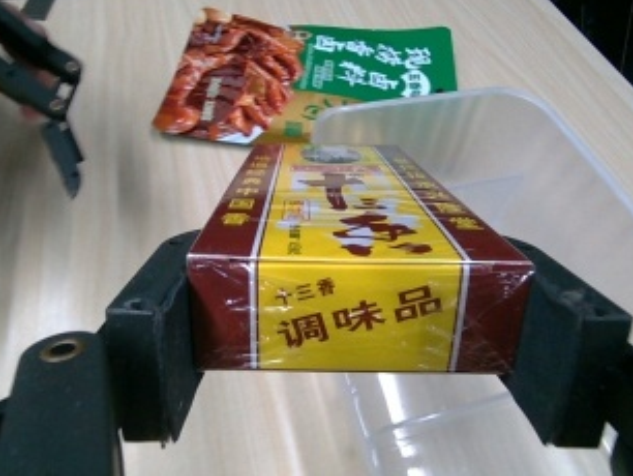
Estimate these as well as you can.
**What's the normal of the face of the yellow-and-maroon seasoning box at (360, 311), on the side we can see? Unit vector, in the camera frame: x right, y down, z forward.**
x=0.04, y=0.31, z=-0.95

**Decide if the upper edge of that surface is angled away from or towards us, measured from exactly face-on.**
Towards

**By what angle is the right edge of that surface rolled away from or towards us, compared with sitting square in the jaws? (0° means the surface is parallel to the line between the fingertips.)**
0°

